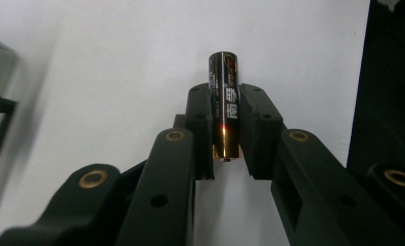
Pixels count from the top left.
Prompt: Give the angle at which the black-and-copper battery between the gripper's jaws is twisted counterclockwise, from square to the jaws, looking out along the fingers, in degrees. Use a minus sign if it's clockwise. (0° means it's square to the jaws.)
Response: 1

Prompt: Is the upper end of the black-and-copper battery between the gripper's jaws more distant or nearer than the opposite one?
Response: more distant

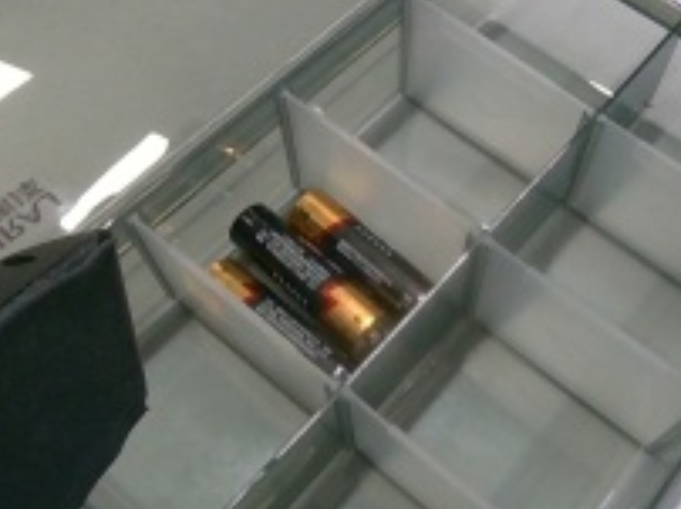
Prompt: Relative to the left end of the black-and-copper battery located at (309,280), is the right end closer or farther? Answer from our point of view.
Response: closer

